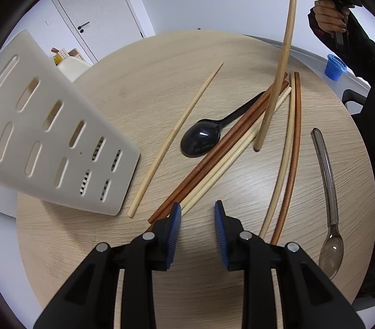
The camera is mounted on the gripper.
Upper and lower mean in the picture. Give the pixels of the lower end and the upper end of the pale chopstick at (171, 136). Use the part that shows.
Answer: (128, 216) and (222, 62)
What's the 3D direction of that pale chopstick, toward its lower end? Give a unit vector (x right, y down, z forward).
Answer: [-0.44, 0.86, -0.26]
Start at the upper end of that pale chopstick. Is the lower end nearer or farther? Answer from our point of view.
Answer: nearer
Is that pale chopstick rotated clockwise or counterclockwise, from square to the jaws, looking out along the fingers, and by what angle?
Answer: clockwise by 29 degrees
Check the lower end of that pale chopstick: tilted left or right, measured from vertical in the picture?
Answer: left
